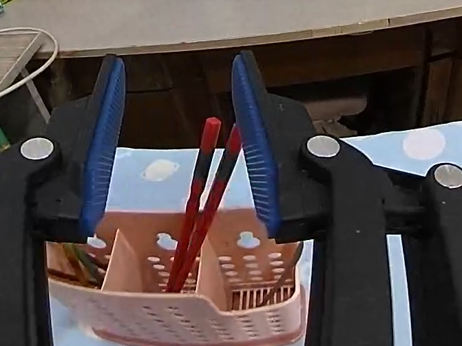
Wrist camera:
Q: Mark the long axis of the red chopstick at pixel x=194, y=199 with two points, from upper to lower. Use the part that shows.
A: x=214, y=117 and x=173, y=279
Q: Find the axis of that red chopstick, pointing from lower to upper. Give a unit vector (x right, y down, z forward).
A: (0.21, -0.81, -0.55)
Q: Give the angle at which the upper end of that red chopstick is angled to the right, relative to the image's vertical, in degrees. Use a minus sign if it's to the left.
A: 14
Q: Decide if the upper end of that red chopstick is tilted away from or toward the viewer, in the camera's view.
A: Toward the viewer
